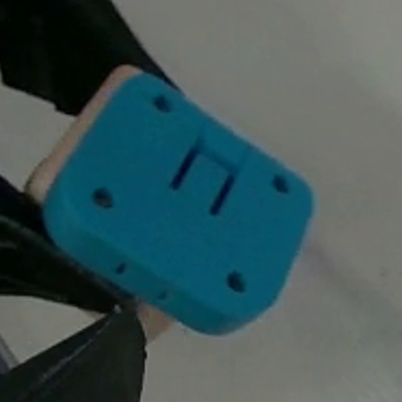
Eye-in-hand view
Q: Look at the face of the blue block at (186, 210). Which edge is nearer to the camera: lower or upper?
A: The lower edge.
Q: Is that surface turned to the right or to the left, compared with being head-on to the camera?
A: To the right.
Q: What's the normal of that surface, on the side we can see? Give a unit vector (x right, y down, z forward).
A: (0.41, -0.43, -0.81)
